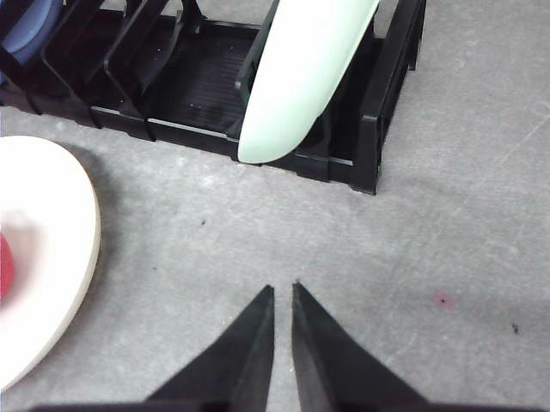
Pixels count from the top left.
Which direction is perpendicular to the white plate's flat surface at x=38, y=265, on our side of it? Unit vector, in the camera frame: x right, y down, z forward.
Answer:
(-0.21, -0.42, -0.88)
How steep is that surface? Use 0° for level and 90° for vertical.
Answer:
0°
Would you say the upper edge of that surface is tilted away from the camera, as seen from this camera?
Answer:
yes
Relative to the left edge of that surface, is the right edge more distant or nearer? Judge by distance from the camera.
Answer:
nearer
